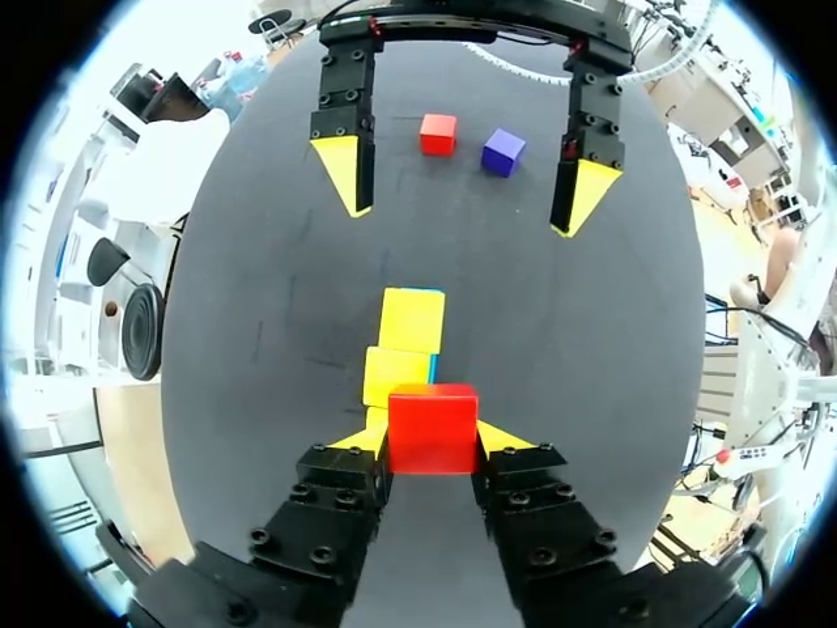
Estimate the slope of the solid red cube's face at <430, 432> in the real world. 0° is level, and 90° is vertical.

3°

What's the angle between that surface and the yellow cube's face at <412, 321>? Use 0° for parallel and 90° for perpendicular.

1°

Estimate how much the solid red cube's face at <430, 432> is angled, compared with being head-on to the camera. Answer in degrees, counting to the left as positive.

2

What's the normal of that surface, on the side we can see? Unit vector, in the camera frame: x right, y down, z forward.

x=-0.07, y=-0.05, z=-1.00

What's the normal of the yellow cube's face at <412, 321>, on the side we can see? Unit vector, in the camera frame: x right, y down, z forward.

x=-0.08, y=-0.07, z=-0.99

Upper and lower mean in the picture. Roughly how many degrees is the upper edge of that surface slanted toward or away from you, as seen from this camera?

2° away

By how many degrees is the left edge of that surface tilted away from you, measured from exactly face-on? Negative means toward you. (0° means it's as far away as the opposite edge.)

6

